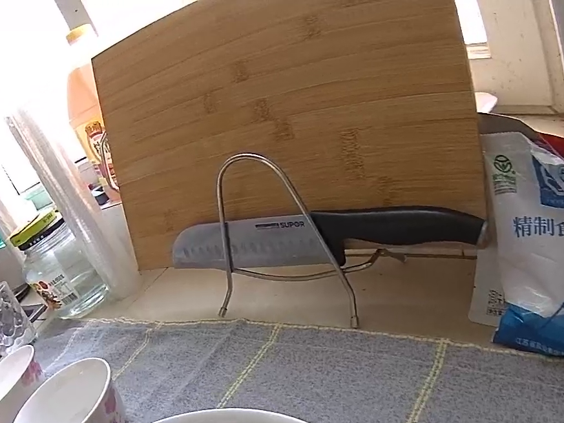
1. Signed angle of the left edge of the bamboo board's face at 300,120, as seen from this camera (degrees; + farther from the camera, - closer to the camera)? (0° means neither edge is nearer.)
28
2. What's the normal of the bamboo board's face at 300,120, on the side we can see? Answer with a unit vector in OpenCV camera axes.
[-0.51, 0.16, -0.85]
